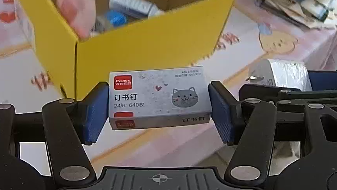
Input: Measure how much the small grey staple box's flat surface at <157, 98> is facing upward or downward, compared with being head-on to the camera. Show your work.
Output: Normal (right, down, forward): [0.04, -0.60, -0.80]
Result: up by 36 deg
